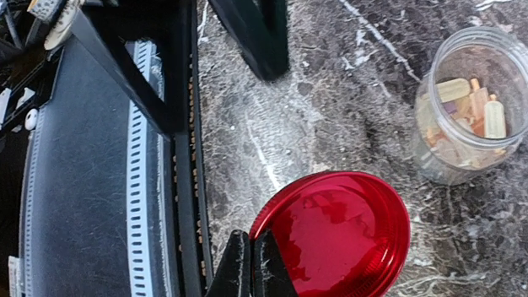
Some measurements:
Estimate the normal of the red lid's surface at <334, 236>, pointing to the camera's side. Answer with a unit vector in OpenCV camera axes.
[0.14, 0.08, -0.99]

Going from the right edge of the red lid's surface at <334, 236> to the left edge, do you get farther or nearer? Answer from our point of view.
Nearer.

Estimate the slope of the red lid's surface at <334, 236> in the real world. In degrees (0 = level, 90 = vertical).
37 degrees.

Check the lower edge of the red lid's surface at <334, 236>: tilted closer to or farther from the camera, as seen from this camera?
Farther.

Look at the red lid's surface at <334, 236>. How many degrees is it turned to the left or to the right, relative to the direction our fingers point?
7 degrees right.

